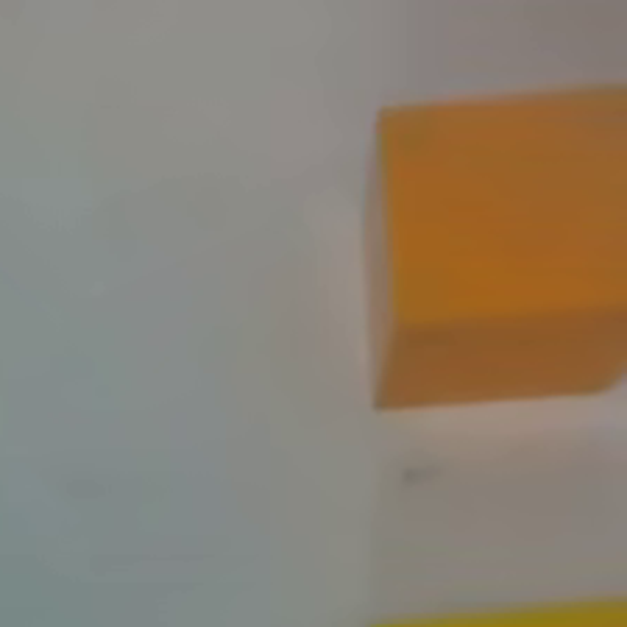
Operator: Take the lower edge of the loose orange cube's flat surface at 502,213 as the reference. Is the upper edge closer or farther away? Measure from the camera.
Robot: farther away
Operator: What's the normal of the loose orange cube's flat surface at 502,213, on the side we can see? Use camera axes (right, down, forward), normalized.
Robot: (0.05, -0.42, -0.90)
